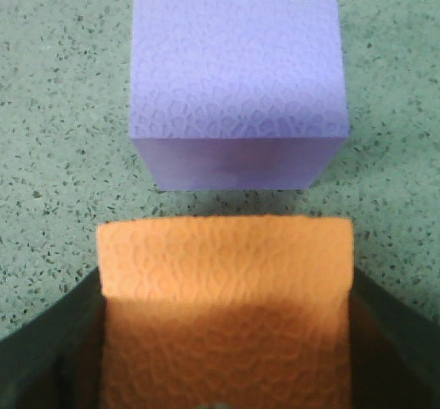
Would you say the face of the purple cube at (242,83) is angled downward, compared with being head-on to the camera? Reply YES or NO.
NO
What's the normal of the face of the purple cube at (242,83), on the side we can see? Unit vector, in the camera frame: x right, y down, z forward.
[-0.02, -0.20, -0.98]
